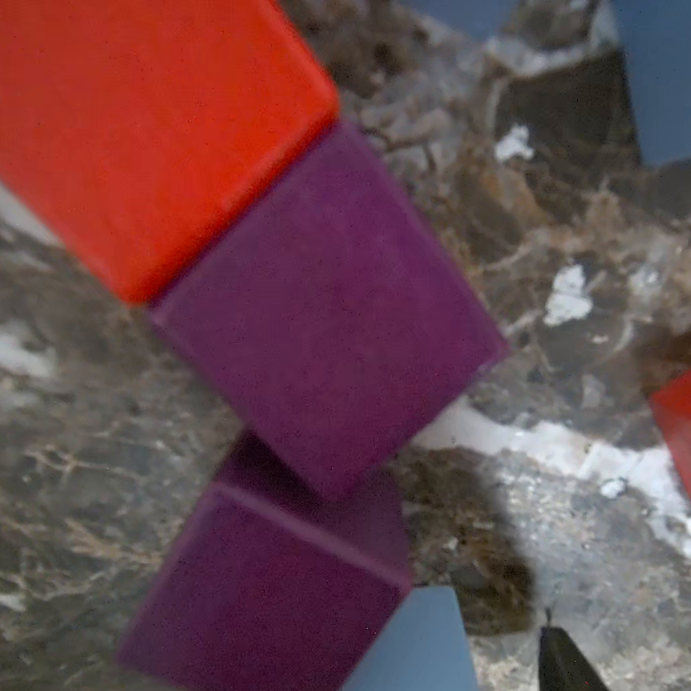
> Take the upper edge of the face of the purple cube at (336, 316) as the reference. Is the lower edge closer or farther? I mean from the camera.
farther
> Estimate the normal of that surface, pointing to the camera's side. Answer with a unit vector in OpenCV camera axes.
(-0.05, 0.21, -0.98)
